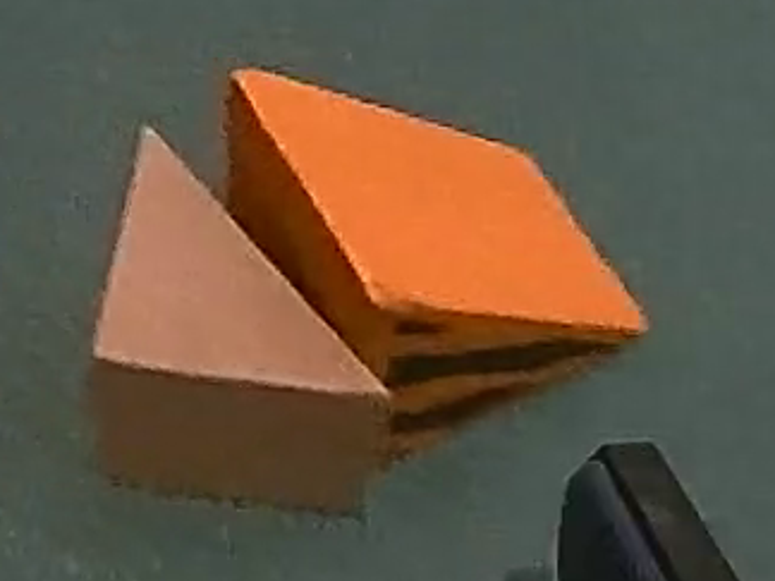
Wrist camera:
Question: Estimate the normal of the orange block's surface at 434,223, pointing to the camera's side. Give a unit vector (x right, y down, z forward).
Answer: x=0.67, y=-0.62, z=-0.41

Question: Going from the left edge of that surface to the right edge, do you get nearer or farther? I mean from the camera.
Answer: farther

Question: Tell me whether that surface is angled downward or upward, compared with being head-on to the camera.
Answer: up

